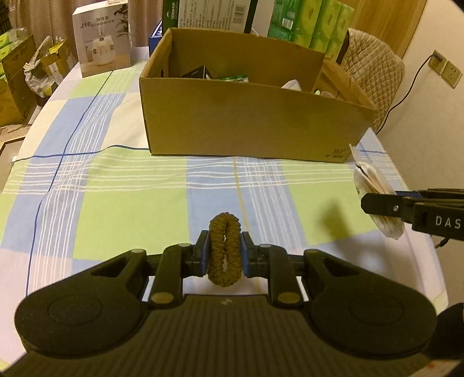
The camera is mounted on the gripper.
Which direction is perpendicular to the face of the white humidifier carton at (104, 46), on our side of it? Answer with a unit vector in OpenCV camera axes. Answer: [0.39, 0.81, -0.44]
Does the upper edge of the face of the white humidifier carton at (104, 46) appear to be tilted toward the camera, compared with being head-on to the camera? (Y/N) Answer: Y
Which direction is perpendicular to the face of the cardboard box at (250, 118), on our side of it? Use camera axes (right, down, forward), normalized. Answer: [0.08, 0.85, -0.52]
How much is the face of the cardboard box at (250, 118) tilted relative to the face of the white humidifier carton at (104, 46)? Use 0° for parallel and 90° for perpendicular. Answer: 18 degrees
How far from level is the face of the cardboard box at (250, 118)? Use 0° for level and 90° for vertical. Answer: 89 degrees
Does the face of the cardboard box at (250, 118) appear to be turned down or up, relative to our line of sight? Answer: Down
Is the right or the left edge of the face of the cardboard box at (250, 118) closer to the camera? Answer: The left edge
